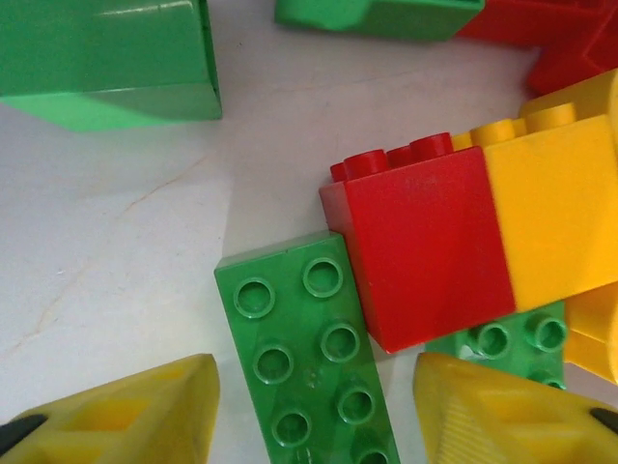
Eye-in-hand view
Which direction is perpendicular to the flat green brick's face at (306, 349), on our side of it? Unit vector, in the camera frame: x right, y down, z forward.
[0.09, 0.11, -0.99]
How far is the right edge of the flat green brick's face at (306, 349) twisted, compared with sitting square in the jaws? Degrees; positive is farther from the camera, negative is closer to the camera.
6
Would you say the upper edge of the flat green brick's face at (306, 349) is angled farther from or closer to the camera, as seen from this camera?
Closer.
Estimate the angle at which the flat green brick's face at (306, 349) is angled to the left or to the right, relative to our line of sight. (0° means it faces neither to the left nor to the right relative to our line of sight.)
Right by 5 degrees.
